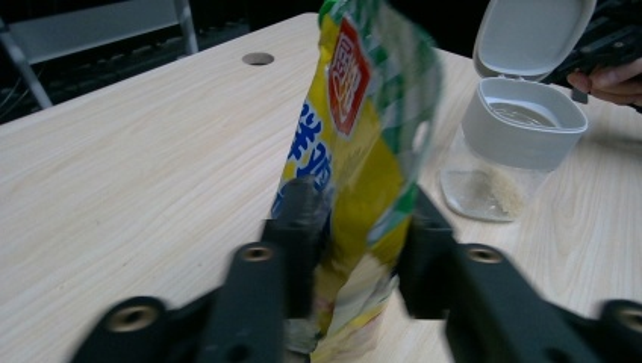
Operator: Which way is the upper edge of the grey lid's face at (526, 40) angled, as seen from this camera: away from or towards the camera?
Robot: Towards
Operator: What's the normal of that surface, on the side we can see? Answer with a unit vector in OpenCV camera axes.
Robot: x=-0.17, y=0.66, z=-0.73
